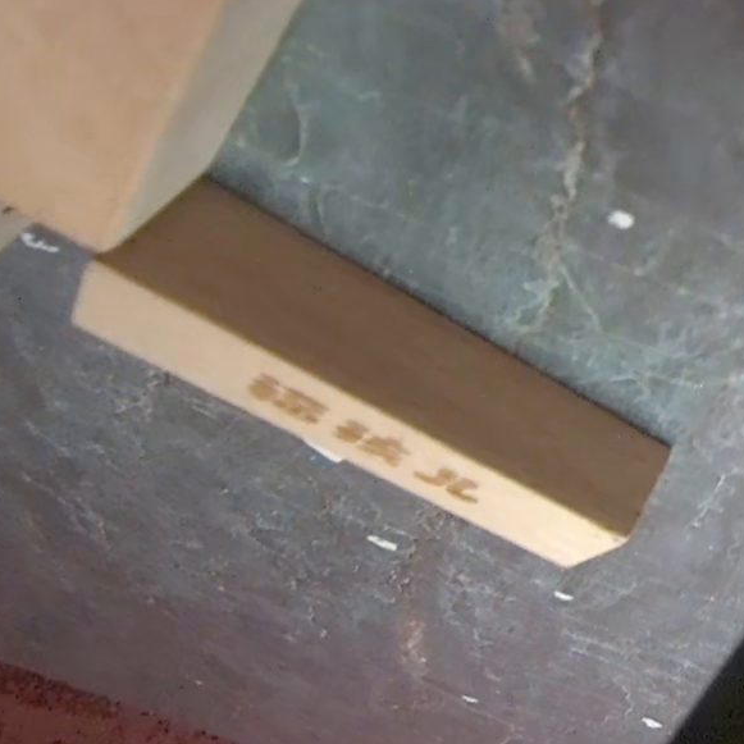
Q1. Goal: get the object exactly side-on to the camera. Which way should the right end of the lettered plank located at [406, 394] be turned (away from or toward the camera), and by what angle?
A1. Turn it toward the camera by 3 degrees.

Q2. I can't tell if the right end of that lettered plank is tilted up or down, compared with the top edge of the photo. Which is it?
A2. Down.

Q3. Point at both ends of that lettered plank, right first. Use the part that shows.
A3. [637, 523] and [124, 235]

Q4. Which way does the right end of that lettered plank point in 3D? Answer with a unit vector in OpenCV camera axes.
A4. [0.82, 0.58, 0.02]

